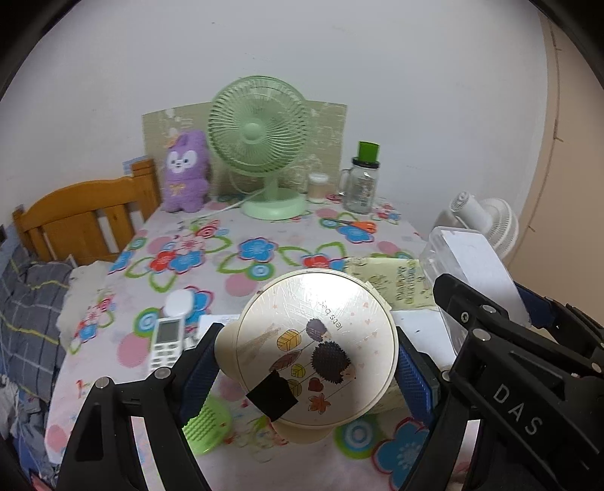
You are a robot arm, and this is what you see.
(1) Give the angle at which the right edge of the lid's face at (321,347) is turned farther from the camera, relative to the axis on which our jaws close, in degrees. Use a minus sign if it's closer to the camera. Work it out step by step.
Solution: Normal (right, down, forward): x=0.00, y=-0.34, z=-0.94
Line between the fingertips: x=1.00, y=0.01, z=0.00
Result: 0
